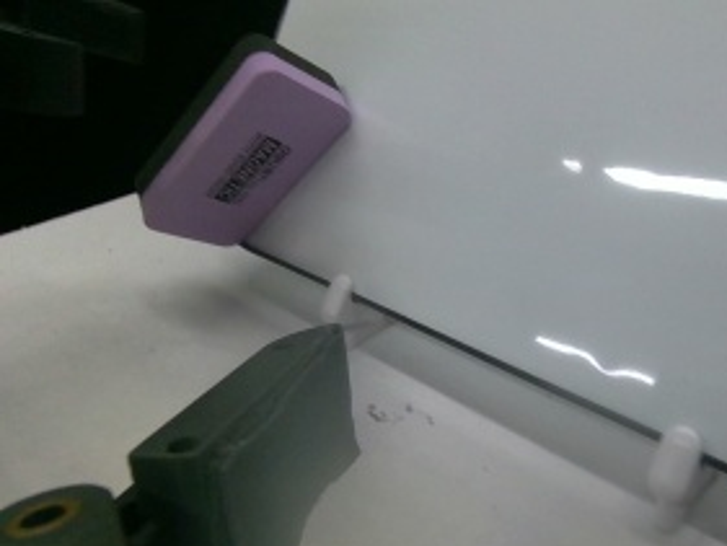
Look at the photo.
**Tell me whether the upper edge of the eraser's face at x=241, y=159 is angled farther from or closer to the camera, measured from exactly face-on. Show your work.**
Normal (right, down, forward): (0.23, 0.74, -0.63)
Result: closer

